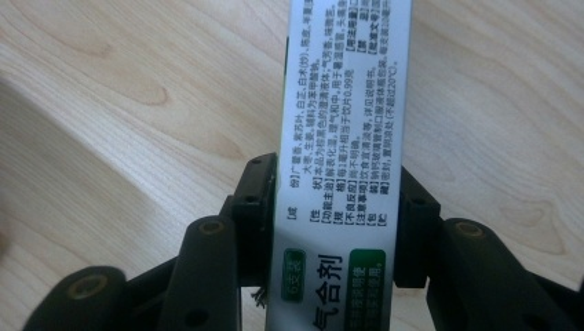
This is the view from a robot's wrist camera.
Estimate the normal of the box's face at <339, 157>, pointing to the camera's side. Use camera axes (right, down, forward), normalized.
(-0.03, 0.03, -1.00)

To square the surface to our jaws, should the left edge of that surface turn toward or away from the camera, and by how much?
Turn it toward the camera by 2 degrees

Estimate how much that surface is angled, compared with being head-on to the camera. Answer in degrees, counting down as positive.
0

